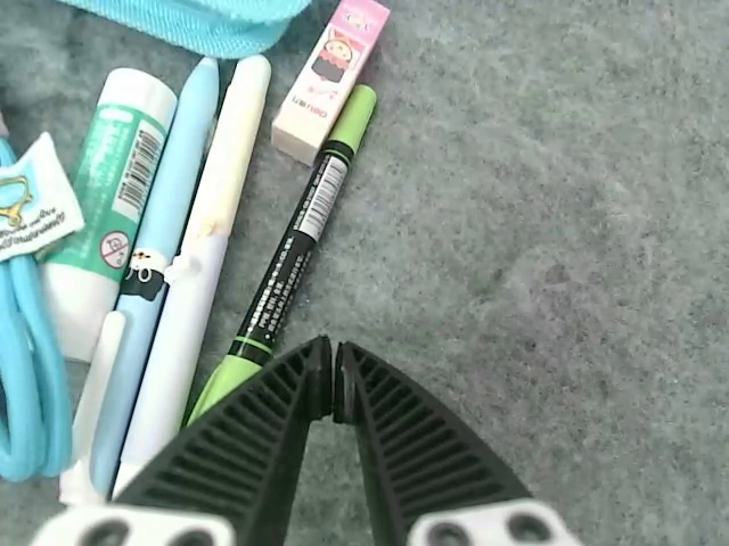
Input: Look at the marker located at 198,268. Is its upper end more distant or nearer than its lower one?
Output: more distant
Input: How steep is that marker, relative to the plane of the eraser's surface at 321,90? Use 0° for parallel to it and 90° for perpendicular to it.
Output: 1°
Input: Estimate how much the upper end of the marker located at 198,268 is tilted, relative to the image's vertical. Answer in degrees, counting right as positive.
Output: 15
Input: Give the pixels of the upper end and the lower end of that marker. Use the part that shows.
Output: 257,54 and 134,497
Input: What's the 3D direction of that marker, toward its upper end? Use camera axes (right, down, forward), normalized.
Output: [0.18, -0.95, 0.26]
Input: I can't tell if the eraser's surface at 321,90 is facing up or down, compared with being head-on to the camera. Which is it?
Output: up
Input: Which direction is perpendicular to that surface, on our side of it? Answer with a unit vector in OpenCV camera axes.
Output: [0.23, -0.23, -0.95]
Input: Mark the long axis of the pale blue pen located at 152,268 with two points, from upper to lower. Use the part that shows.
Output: 208,57 and 92,495
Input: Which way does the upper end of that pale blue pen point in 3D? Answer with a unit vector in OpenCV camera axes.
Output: [0.13, -0.95, 0.29]
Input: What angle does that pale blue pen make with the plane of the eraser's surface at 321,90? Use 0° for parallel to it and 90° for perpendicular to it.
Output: 1°
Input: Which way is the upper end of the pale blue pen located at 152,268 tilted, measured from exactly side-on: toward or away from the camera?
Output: away from the camera
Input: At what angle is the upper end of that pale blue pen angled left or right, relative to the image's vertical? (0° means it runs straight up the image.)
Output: 15° right
